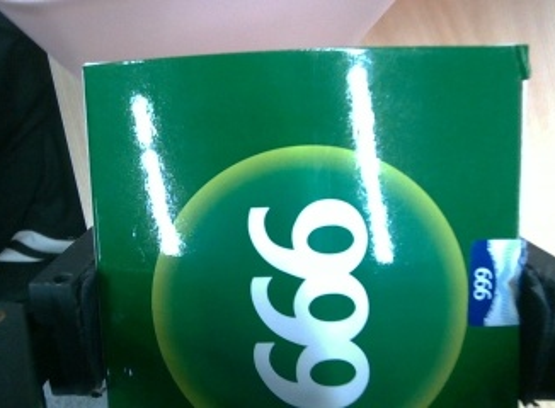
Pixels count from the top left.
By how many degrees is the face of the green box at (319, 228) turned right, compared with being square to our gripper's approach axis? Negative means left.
-2
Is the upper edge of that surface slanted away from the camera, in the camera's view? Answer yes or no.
no
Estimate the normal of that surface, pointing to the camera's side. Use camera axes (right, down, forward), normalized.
x=0.03, y=0.11, z=-0.99
